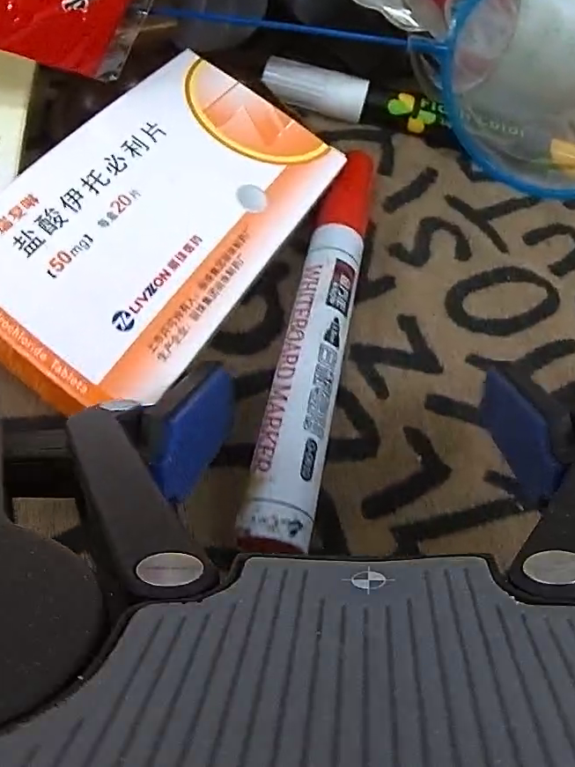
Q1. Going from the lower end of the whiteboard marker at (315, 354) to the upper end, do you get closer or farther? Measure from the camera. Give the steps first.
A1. Ends: upper (353, 151); lower (279, 556)
Axis, lower to upper (right, down, forward): [0.18, -0.83, 0.53]
Result: farther

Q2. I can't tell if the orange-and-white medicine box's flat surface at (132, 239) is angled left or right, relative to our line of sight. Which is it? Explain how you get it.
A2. Normal (right, down, forward): [0.33, -0.38, -0.87]
Result: right

